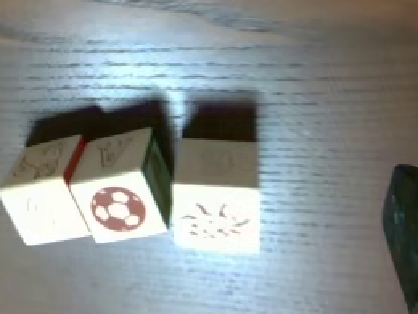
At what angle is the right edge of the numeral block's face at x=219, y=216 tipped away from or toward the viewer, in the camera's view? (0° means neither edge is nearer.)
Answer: Toward by 4 degrees
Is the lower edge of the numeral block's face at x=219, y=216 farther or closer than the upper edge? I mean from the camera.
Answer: Farther
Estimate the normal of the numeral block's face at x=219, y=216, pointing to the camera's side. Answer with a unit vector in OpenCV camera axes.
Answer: [-0.07, 0.54, -0.84]
